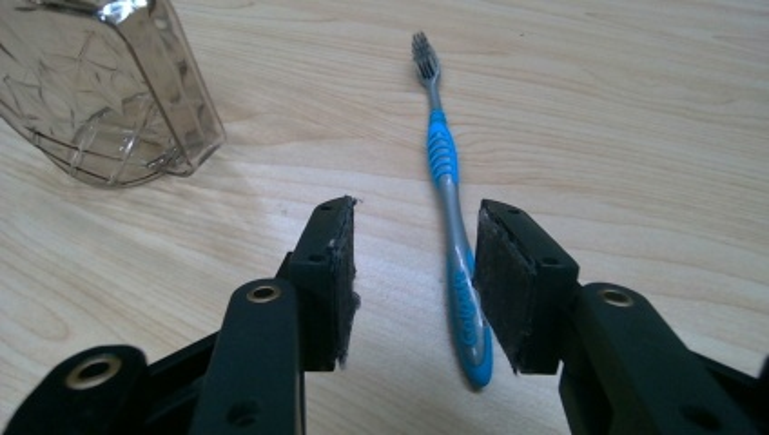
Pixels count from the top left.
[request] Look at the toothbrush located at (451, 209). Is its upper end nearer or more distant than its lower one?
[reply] More distant
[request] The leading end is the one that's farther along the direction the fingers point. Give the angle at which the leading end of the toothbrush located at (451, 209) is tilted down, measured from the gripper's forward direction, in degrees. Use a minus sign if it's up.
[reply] -38
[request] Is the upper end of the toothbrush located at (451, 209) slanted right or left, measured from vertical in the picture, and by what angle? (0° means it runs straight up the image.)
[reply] 9° left
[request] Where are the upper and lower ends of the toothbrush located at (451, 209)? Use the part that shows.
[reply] (423, 32) and (478, 387)
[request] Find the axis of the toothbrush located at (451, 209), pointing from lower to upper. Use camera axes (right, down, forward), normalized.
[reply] [-0.03, -0.83, 0.56]
